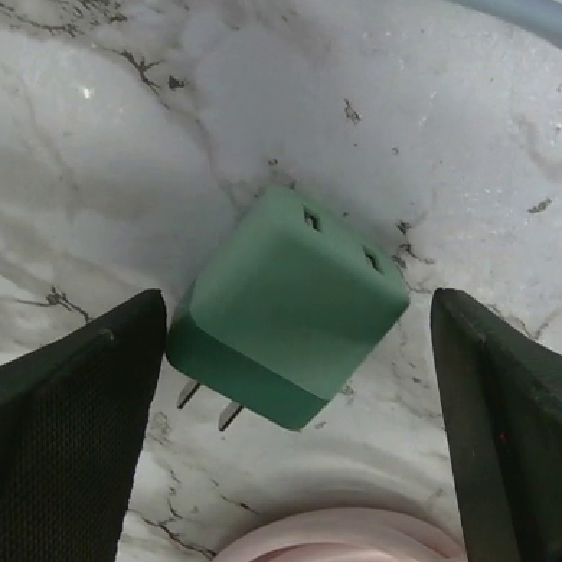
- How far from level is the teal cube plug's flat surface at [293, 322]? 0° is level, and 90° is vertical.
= 6 deg
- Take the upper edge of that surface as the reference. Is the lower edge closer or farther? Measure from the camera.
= farther
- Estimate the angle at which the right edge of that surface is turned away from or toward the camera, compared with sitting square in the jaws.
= away by 4 deg
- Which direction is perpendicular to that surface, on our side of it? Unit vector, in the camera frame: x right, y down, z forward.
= x=0.02, y=0.40, z=-0.92
